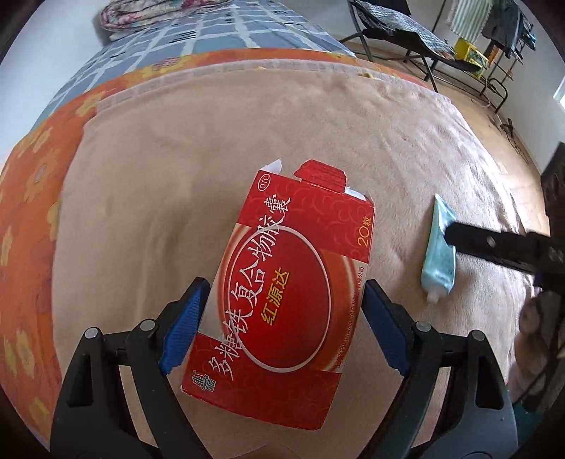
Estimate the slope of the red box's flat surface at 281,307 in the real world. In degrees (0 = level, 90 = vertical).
3°
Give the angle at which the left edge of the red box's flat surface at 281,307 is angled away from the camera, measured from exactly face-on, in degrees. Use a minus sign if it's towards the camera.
-4
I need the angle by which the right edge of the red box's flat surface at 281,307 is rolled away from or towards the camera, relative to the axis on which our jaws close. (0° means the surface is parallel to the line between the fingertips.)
Away by 4°
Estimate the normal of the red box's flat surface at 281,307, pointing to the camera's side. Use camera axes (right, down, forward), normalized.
(0.08, -0.33, -0.94)
